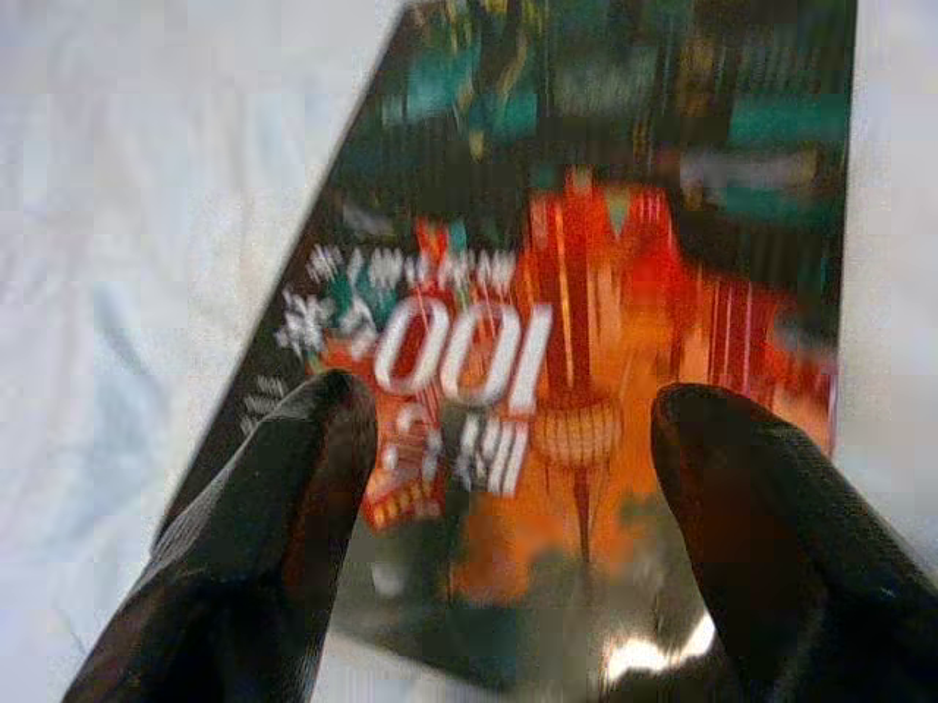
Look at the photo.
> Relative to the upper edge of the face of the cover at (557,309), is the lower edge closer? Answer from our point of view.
yes
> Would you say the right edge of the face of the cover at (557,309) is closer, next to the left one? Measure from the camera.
yes
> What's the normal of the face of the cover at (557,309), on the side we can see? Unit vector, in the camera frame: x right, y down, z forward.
(-0.36, -0.42, -0.84)
